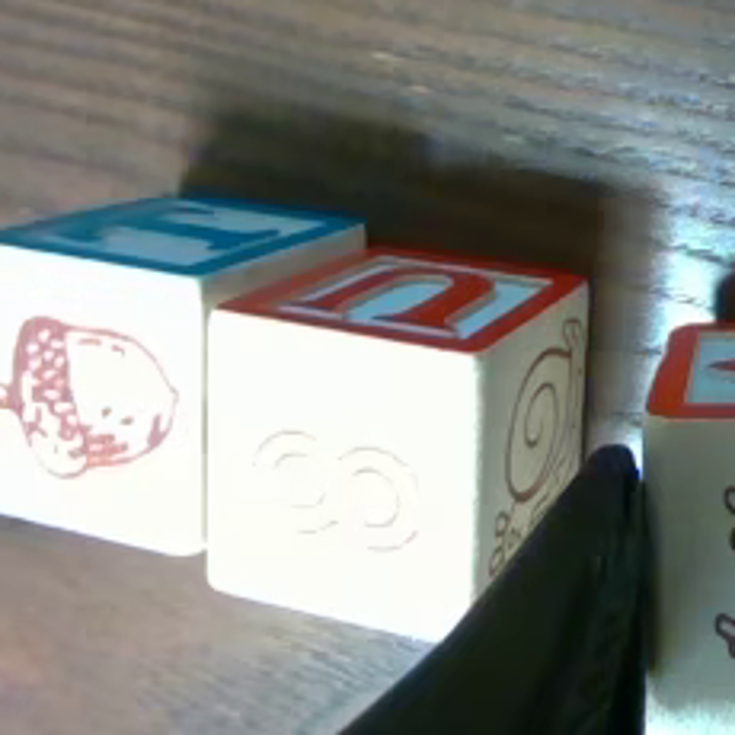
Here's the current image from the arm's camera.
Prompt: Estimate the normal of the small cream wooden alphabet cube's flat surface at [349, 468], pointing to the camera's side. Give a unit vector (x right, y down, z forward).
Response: [-0.51, 0.27, -0.82]

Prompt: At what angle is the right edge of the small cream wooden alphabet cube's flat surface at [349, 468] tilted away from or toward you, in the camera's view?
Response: 33 degrees toward me.

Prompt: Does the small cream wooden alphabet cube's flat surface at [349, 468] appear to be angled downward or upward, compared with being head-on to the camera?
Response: Downward.

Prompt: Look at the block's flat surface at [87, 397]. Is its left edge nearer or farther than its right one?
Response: Farther.

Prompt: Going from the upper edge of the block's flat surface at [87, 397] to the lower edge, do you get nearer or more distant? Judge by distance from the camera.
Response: More distant.

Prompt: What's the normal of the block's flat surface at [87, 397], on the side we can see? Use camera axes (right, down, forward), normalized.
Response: [-0.53, 0.27, -0.80]

